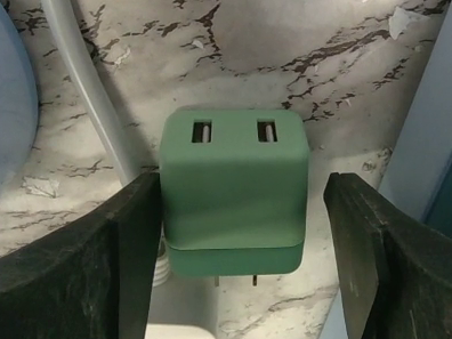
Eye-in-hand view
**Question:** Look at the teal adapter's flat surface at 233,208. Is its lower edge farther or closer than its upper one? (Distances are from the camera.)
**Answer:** farther

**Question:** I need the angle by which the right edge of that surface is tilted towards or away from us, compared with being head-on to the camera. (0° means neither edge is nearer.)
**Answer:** 1 degree towards

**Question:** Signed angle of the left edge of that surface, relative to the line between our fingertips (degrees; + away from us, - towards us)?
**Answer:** -2

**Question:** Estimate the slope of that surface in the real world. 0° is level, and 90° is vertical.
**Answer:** 7 degrees

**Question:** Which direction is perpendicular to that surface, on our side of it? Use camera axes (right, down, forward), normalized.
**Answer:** x=-0.03, y=0.51, z=-0.86

